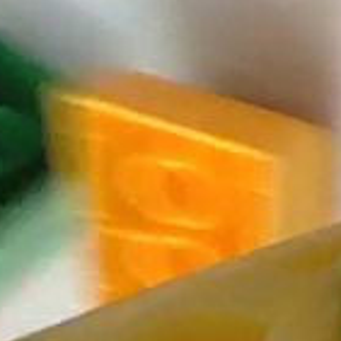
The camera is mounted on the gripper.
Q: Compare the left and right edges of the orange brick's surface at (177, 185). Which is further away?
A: Left.
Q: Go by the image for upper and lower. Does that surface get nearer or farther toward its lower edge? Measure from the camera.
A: Farther.
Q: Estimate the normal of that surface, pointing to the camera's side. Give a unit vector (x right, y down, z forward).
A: x=-0.53, y=0.62, z=-0.58
